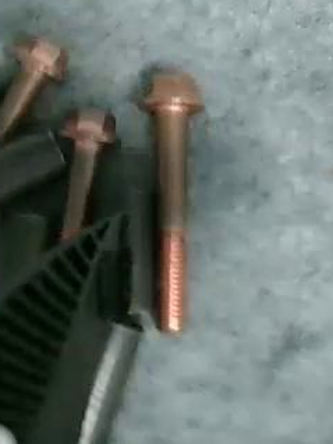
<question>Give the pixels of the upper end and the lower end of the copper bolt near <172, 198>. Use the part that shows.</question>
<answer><169, 72> and <175, 332></answer>
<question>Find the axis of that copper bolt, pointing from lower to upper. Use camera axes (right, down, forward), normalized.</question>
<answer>[-0.02, -1.00, 0.04]</answer>
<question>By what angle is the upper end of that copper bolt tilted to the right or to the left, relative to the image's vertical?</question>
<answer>1° left</answer>
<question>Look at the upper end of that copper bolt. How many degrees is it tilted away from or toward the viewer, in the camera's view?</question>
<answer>4° away</answer>
